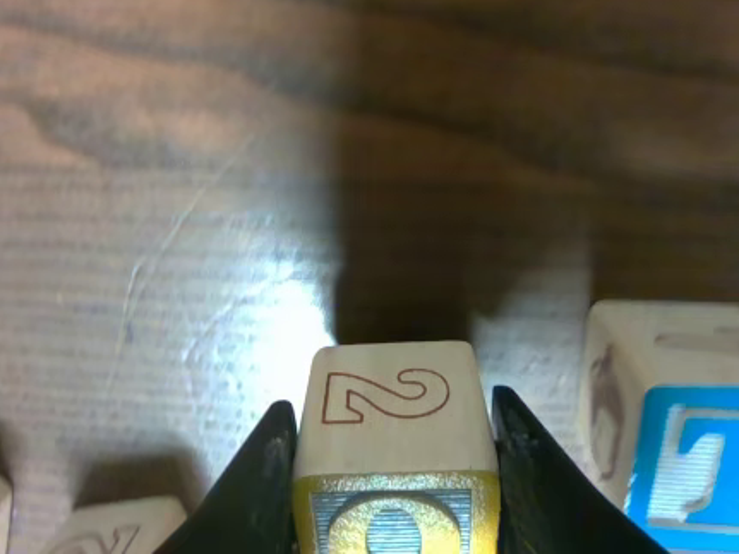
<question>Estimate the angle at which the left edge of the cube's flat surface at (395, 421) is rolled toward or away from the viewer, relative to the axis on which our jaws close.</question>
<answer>2° away</answer>
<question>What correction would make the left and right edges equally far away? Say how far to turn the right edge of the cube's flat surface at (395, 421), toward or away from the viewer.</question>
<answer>turn it 1° away from the viewer</answer>
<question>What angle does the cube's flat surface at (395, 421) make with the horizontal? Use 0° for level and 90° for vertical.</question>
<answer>75°</answer>
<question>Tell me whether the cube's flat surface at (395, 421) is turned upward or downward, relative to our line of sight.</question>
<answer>up</answer>
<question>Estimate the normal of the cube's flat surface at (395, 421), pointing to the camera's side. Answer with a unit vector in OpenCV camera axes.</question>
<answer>(-0.05, -0.82, -0.57)</answer>
